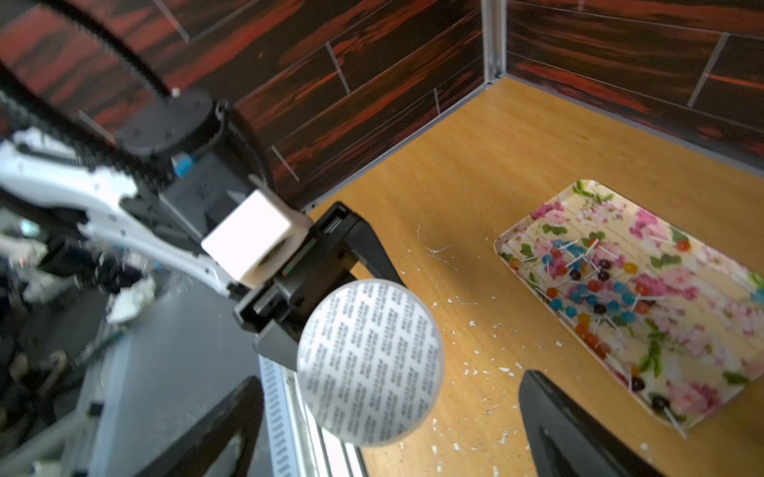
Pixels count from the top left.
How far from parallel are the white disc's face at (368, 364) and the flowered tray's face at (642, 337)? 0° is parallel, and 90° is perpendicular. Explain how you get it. Normal (right, down, forward): [-0.05, -0.27, -0.96]
Other normal: [-0.36, -0.55, -0.75]
Result: 27 degrees
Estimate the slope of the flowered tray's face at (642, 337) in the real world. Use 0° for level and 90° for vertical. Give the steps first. Normal (right, down, forward): [-0.36, -0.55, -0.75]
Up: [-0.35, -0.55, -0.75]
Result: 1 degree
